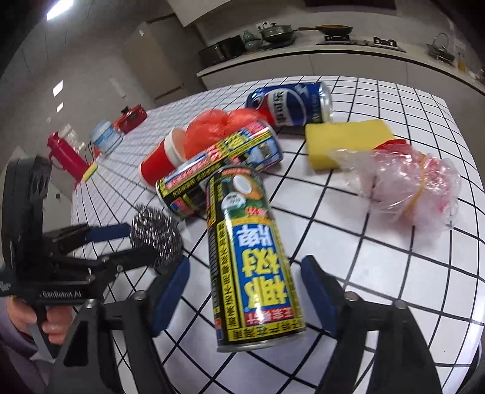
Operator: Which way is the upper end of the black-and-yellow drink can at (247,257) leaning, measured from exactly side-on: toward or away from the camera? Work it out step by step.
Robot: Ends: upper (233,164); lower (261,348)
Axis, lower to upper (right, down, forward): x=-0.13, y=-0.78, z=0.61
Result: Away from the camera
